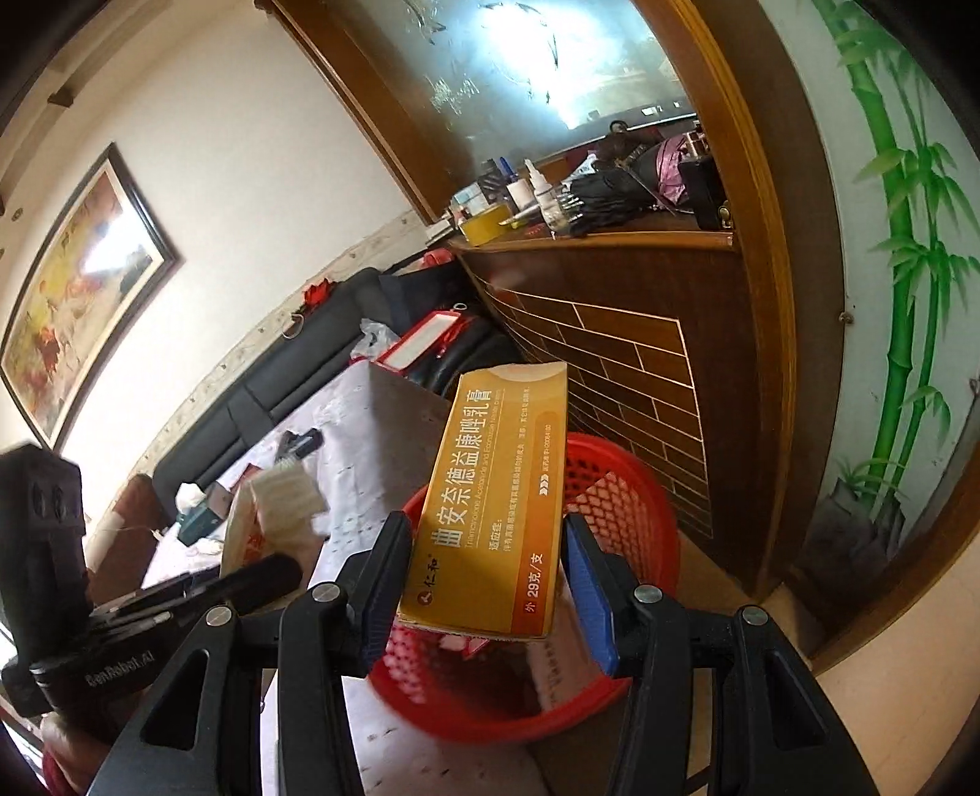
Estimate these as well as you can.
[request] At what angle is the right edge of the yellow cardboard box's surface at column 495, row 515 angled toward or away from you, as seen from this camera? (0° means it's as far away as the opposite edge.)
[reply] toward by 6 deg
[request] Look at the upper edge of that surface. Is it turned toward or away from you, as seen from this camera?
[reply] away
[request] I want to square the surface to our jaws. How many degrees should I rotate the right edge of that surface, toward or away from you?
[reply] turn it away from me by 7 deg
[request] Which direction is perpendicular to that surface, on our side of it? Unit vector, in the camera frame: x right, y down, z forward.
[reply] (-0.11, -0.65, -0.75)
